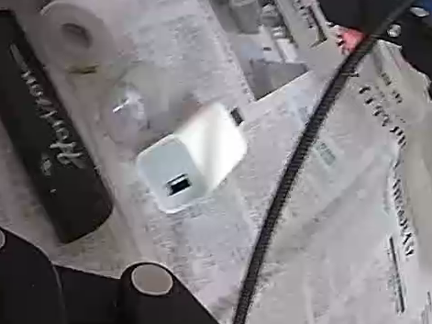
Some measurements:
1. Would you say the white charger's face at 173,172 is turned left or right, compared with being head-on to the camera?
Left
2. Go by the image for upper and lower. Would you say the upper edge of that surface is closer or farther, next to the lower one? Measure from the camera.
Closer
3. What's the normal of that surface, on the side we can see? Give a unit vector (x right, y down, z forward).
(-0.51, 0.44, -0.74)
